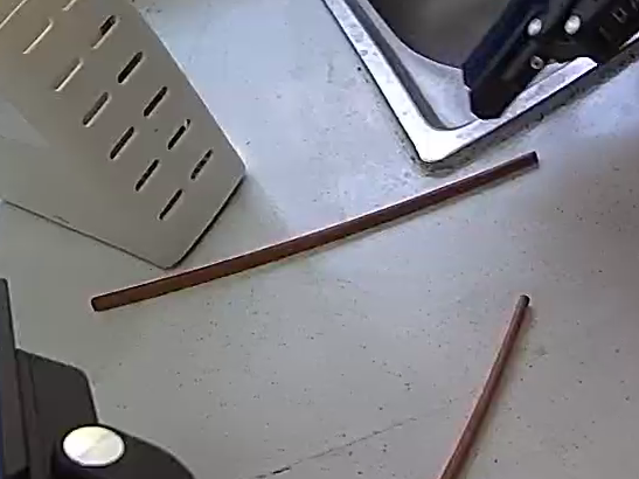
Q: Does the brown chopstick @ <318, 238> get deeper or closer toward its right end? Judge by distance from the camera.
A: closer
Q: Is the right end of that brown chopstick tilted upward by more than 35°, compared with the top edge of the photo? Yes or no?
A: no
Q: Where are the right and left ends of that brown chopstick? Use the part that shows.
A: <537, 157> and <91, 305>
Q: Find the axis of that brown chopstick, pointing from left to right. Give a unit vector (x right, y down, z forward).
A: [0.94, -0.29, -0.20]
